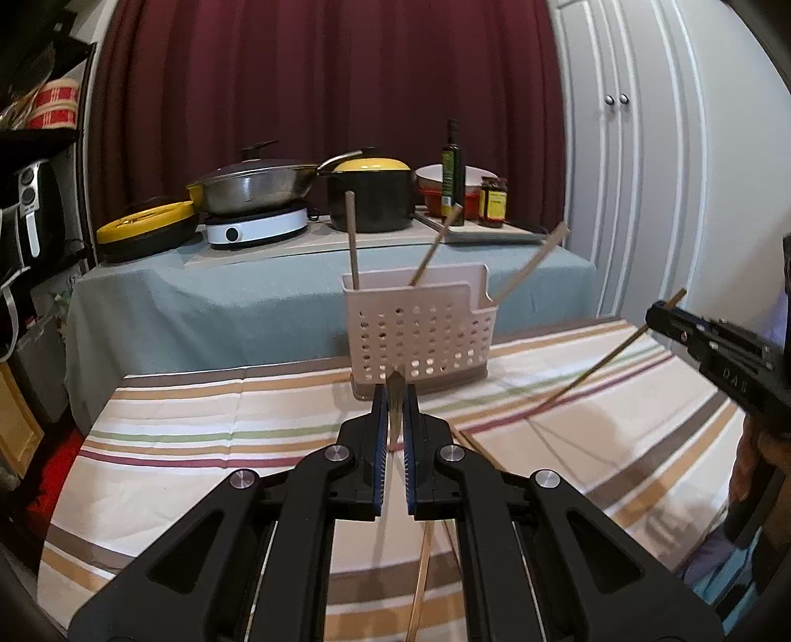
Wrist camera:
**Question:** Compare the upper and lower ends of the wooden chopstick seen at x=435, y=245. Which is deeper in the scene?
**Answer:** lower

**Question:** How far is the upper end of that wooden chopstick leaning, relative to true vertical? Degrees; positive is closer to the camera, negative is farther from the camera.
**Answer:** -1

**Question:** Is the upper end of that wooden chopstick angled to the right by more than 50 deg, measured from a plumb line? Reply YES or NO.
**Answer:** NO

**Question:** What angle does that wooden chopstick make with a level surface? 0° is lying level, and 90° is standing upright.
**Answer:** 62 deg

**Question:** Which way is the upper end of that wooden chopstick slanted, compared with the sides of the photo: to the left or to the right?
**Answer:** right

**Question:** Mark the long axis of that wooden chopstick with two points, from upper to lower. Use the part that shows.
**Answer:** x=459, y=204 and x=411, y=286

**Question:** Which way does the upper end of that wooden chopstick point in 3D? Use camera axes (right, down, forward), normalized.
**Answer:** x=0.46, y=-0.77, z=-0.44

